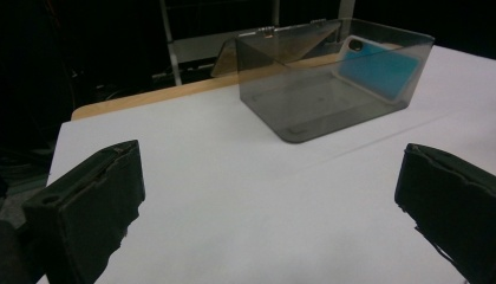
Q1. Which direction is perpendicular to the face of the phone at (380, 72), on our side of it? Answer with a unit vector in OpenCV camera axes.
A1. [0.43, 0.53, -0.73]

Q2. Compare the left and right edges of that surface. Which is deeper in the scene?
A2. The right edge

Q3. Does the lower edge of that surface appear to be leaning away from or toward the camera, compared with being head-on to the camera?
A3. Away from the camera

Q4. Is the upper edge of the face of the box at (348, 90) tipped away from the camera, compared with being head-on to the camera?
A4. Nope

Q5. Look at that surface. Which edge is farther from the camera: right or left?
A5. The right edge

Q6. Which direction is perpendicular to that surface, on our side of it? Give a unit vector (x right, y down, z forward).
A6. [0.42, 0.53, -0.74]

